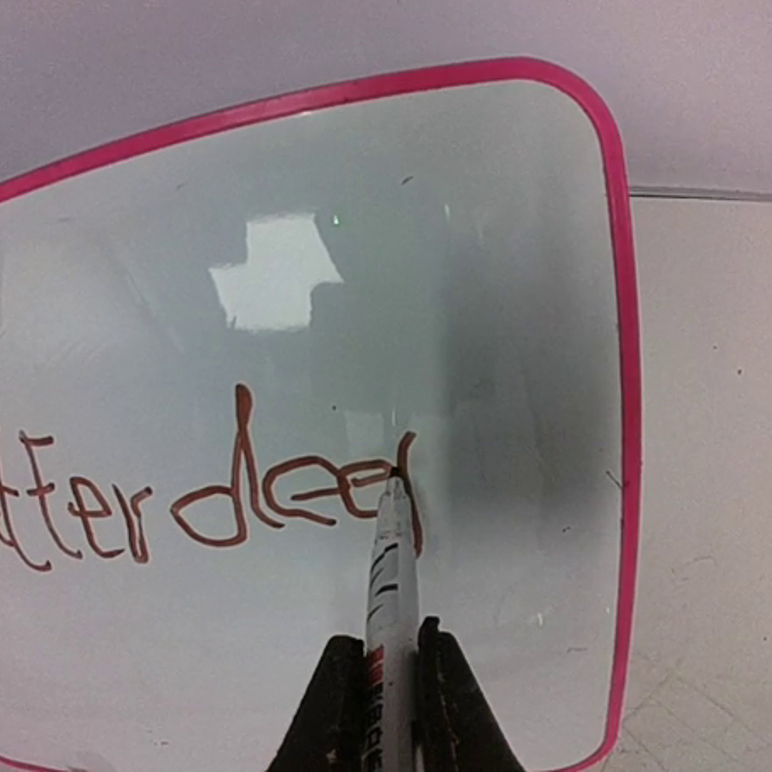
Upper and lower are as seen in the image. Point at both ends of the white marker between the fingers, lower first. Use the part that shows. 390,771 and 395,470
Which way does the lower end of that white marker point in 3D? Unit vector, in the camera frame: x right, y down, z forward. [-0.02, 0.19, -0.98]
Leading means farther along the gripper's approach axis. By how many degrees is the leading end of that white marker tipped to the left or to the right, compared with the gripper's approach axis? Right by 1 degree
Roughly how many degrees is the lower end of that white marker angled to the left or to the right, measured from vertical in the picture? Left by 1 degree
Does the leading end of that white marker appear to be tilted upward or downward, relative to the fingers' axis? Down
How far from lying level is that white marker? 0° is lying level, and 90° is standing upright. 44 degrees
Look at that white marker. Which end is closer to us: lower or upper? Lower
